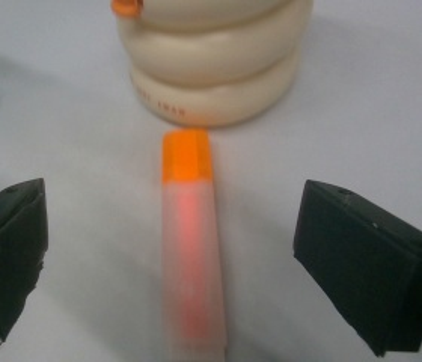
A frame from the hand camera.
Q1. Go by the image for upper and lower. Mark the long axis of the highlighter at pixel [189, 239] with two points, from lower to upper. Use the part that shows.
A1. [198, 361] and [181, 131]

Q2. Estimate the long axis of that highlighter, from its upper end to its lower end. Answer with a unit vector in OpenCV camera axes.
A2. x=0.10, y=0.86, z=-0.50

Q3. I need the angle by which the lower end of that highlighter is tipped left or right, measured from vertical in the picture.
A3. 4° right

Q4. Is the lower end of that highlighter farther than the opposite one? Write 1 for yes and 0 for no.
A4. 0

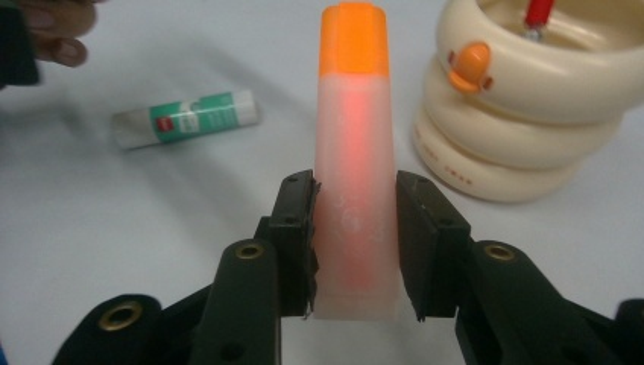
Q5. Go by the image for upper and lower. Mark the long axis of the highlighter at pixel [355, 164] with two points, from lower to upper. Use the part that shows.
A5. [356, 320] and [353, 1]

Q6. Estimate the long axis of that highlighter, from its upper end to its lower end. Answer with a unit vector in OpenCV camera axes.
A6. x=-0.02, y=0.96, z=-0.27

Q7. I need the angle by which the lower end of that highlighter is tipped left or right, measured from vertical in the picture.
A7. 1° right

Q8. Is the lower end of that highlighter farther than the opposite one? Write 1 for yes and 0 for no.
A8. 0

